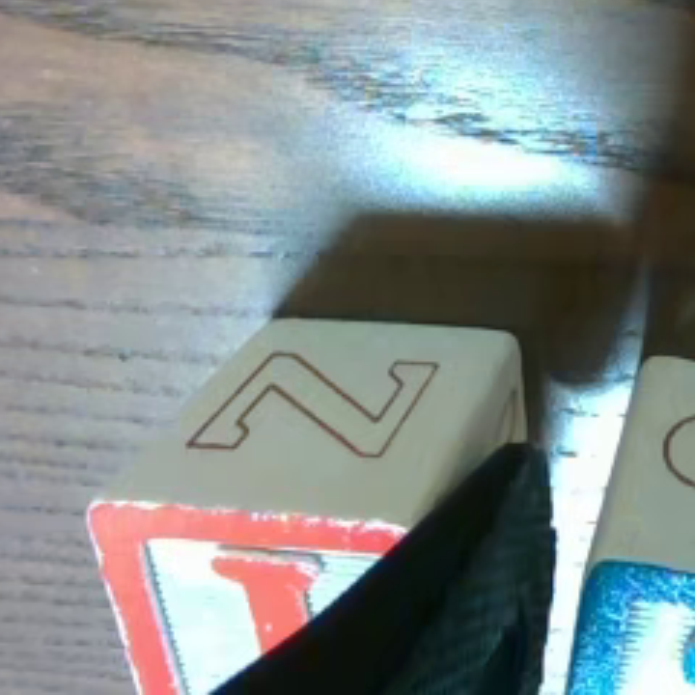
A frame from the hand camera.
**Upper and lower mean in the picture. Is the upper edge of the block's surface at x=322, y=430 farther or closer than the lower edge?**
Farther.

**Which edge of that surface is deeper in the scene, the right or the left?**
Left.

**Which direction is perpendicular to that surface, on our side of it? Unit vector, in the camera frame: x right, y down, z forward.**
[-0.15, -0.78, -0.61]

